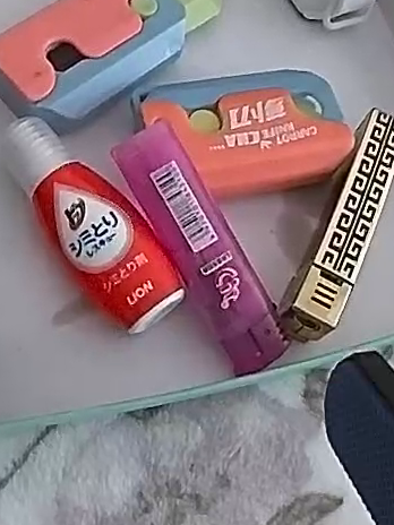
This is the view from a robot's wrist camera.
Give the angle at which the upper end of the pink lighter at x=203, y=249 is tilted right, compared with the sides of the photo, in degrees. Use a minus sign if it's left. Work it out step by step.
Ends: upper x=137, y=133; lower x=267, y=365
Result: -29
